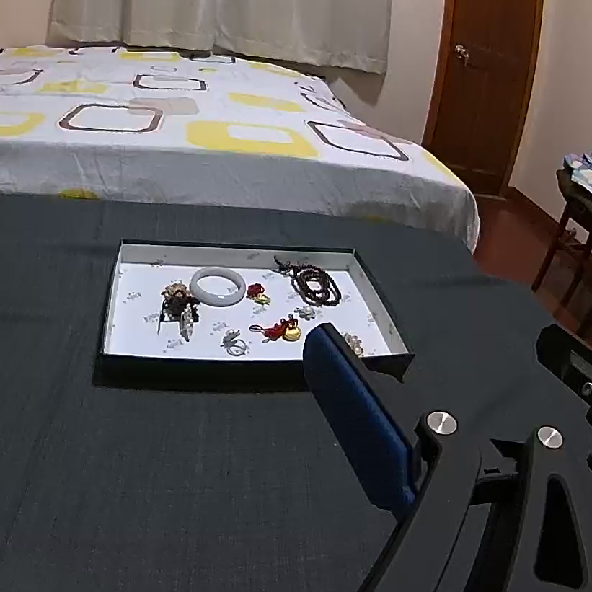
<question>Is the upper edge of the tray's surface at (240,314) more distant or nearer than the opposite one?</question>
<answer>more distant</answer>
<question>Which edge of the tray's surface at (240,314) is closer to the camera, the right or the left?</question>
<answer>the left edge</answer>
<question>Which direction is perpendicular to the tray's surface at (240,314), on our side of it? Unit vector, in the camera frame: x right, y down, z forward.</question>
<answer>x=0.23, y=-0.78, z=-0.59</answer>
